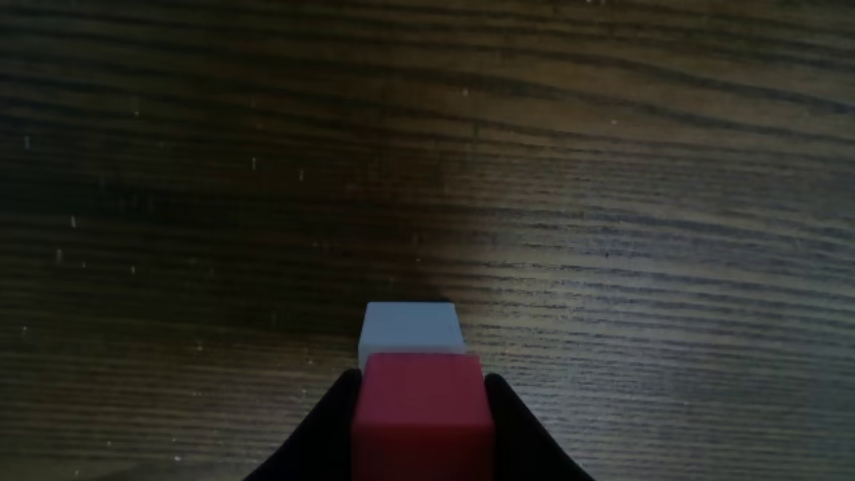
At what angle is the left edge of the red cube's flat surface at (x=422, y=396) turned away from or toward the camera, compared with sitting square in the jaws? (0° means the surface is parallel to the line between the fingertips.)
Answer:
3 degrees toward
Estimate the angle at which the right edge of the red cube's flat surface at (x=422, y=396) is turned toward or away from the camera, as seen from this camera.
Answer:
4 degrees away
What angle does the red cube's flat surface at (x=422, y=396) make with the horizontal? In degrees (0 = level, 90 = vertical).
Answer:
86 degrees
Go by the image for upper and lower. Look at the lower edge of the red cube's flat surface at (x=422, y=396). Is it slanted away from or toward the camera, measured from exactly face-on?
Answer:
Toward
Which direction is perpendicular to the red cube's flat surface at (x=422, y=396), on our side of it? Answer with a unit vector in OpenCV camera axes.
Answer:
[0.04, -0.95, -0.30]
